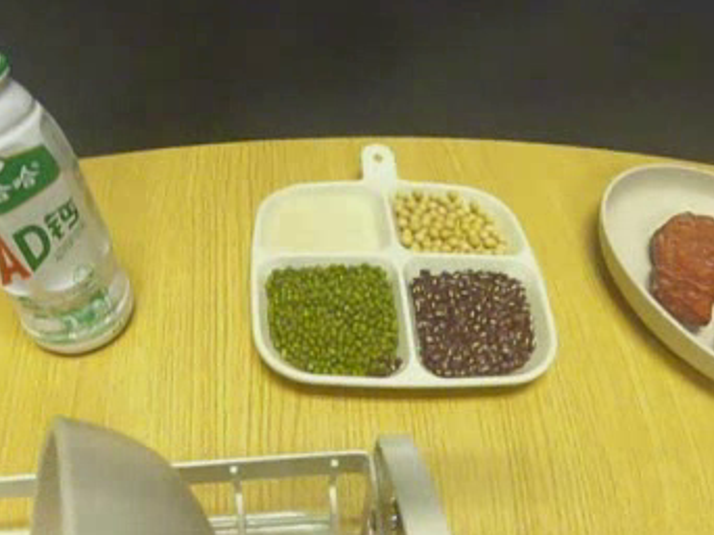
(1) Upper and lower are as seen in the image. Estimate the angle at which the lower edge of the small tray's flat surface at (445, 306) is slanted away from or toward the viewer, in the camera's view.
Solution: 40° toward
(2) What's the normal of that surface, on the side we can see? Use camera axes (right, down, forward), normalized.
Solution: [0.06, -0.68, -0.73]
